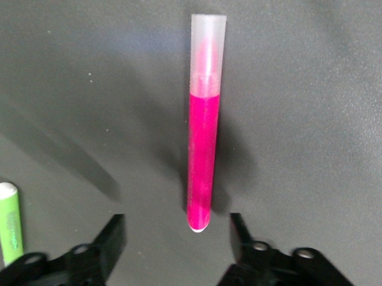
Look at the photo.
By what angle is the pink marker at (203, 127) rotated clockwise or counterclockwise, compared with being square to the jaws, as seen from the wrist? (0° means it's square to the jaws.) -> 3° CW
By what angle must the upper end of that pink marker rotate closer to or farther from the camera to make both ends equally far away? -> turn it 28° farther from the camera
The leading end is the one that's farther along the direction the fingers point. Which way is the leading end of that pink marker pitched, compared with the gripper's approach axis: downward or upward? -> down
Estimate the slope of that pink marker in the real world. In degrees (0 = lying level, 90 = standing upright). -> 2°
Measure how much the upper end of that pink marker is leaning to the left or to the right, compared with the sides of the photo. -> 3° right
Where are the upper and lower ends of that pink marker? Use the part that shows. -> (209, 15) and (198, 232)
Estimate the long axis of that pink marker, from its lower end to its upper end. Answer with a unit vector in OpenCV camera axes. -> (0.02, -0.89, -0.45)
